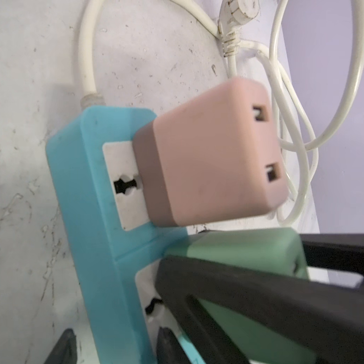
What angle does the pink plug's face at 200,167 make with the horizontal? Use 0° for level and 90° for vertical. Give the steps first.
Normal (right, down, forward): [-0.49, 0.20, -0.85]
Up: [0.80, -0.19, -0.57]
Result: 87 degrees.
